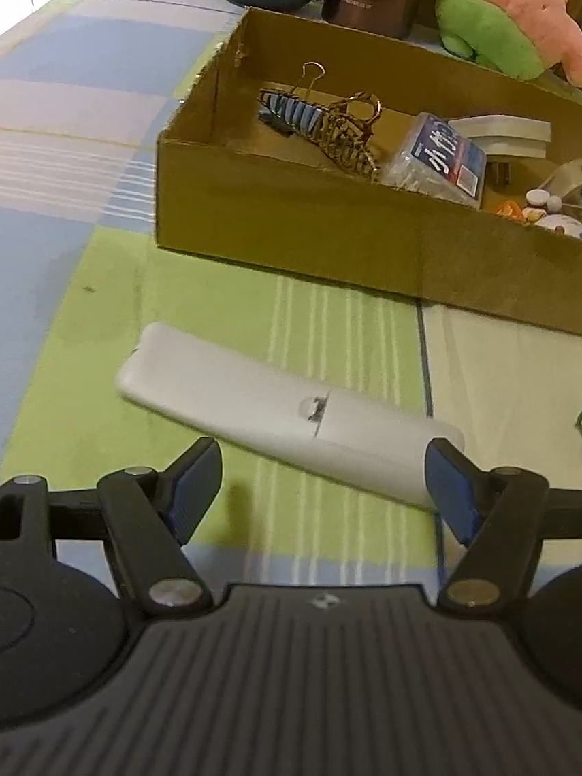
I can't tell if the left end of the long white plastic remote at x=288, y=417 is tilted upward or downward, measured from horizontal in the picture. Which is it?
Up
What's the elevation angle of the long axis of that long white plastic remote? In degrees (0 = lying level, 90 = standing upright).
4°
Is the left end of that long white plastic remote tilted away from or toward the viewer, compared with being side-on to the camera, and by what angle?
Away by 4°
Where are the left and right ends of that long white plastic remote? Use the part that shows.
x=127, y=351 and x=452, y=476
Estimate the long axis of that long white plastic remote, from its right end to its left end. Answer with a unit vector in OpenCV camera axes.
x=-0.93, y=-0.36, z=0.08
